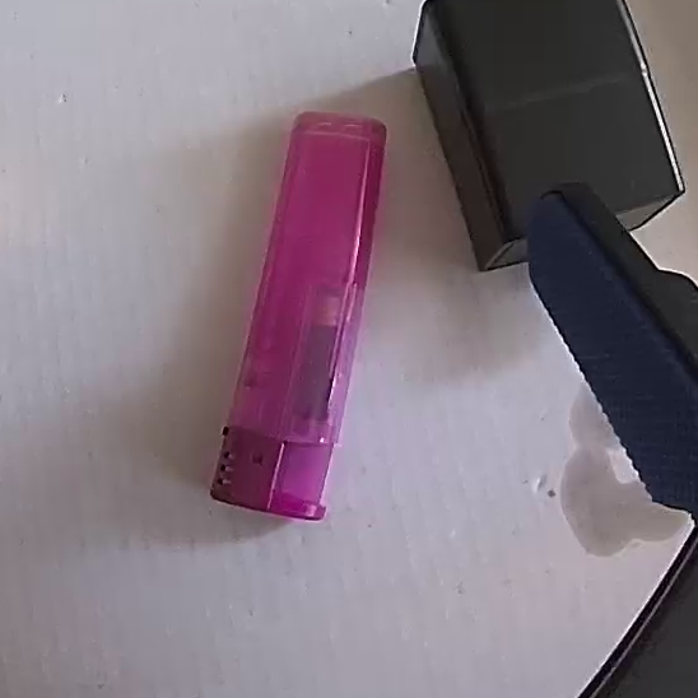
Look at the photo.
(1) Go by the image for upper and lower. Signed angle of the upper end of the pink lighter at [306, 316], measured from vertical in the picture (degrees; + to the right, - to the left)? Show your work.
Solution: Ends: upper [343, 114]; lower [262, 515]
Result: 11
